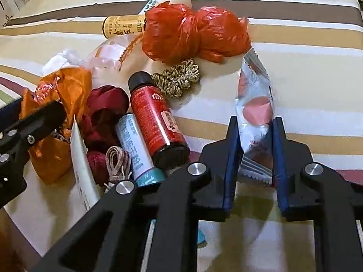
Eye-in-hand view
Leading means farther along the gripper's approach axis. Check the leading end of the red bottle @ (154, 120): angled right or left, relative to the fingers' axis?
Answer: Left.
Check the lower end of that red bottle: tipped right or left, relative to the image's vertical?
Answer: Right.
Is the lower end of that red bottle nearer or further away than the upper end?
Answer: Nearer.
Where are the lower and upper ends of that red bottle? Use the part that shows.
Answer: (176, 166) and (136, 72)
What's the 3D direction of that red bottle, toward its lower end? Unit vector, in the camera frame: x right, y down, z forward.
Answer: (0.39, 0.76, -0.53)
